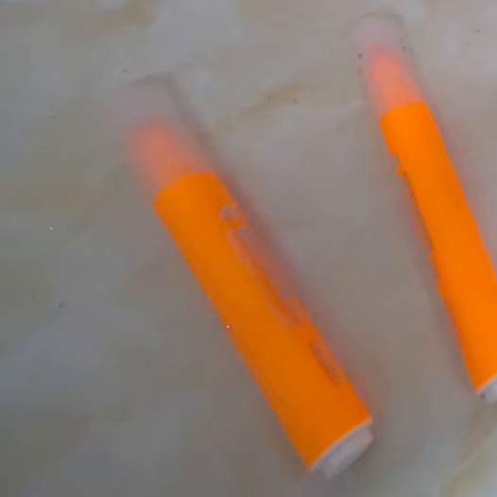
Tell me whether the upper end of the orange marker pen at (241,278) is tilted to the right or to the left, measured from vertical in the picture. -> to the left
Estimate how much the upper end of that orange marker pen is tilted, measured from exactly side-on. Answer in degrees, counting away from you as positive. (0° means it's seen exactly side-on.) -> 23
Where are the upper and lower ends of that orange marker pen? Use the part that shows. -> (129,87) and (350,462)
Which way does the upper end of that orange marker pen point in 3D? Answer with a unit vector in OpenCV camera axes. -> [-0.46, -0.79, 0.39]
